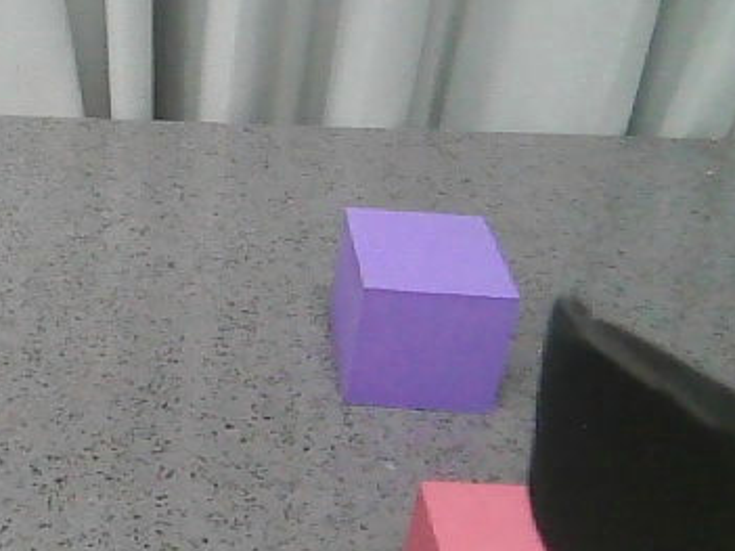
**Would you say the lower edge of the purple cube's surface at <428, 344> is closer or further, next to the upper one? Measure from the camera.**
Further

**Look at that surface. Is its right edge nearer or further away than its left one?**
Further away

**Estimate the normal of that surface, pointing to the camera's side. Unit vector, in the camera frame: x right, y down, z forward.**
x=0.10, y=0.57, z=-0.81

